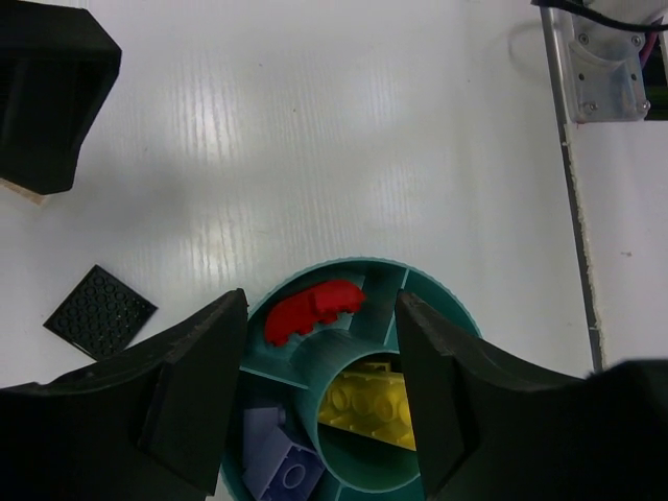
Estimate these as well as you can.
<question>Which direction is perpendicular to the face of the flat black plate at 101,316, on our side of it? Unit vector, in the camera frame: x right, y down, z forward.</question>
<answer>x=0.22, y=-0.09, z=-0.97</answer>
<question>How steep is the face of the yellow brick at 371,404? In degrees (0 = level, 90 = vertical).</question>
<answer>61°</answer>
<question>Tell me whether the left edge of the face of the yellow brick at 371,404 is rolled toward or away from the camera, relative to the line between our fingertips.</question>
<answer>away</answer>
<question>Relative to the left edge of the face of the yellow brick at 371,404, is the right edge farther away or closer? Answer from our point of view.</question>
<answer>closer</answer>
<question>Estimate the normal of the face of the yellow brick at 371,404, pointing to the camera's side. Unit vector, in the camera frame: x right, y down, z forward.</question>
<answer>x=-0.73, y=0.03, z=-0.68</answer>
